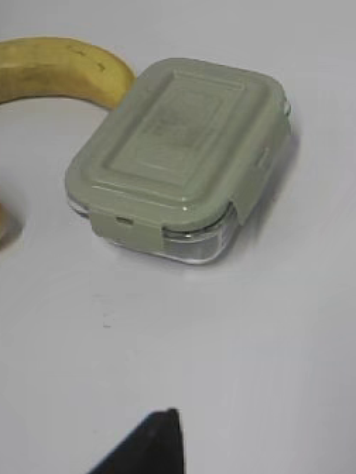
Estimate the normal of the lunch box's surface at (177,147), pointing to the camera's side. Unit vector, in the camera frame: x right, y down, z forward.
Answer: [-0.17, -0.65, -0.74]
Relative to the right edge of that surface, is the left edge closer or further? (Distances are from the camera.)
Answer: Further.
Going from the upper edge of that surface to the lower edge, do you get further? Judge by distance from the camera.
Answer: No.
